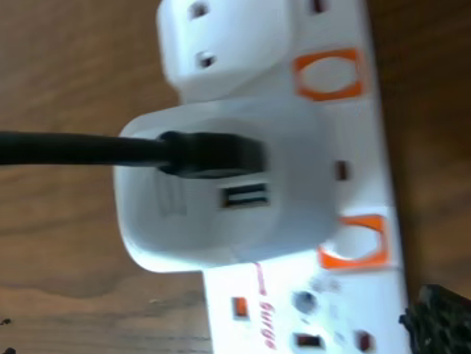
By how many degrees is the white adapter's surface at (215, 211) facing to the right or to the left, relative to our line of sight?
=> 21 degrees left
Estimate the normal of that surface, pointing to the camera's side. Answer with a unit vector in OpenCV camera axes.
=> (-0.31, 0.03, -0.95)
